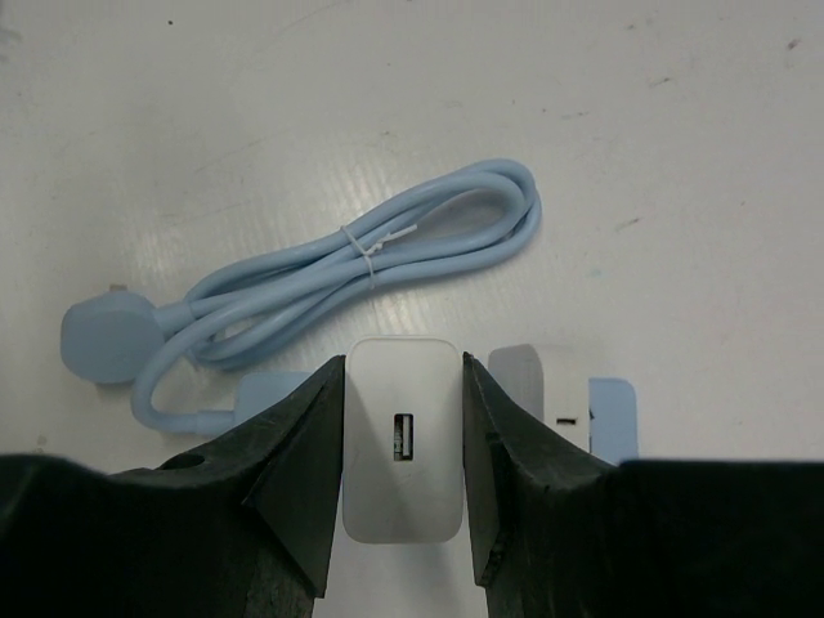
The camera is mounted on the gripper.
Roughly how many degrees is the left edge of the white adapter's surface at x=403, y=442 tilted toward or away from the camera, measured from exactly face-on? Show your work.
Normal (right, down, forward): [0.06, -0.15, -0.99]
Result: toward the camera by 2 degrees

